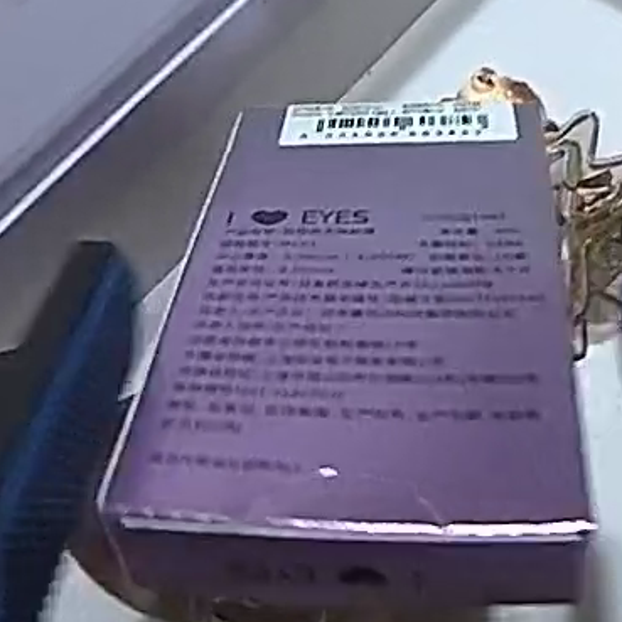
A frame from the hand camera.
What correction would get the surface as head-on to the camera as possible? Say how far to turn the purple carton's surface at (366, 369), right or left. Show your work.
Normal (right, down, forward): (-0.09, -0.73, -0.67)
Result: Turn it 4 degrees right.
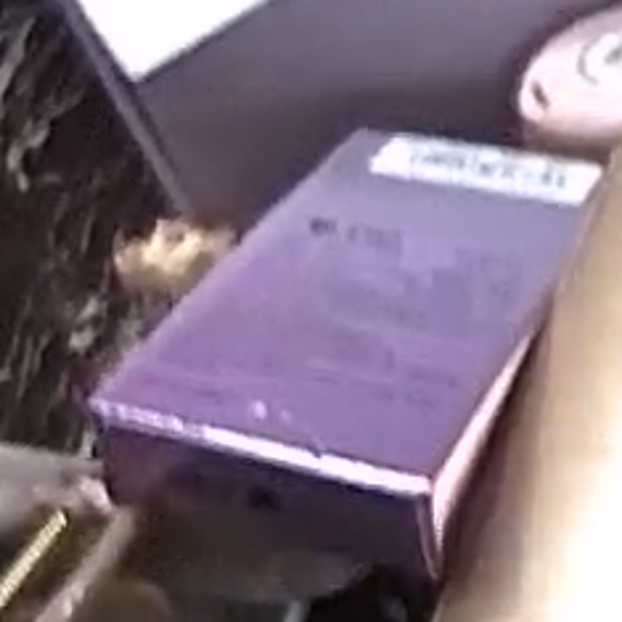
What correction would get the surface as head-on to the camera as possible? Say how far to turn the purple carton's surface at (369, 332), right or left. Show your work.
Normal (right, down, forward): (-0.06, -0.85, -0.52)
Result: Turn it 5 degrees right.
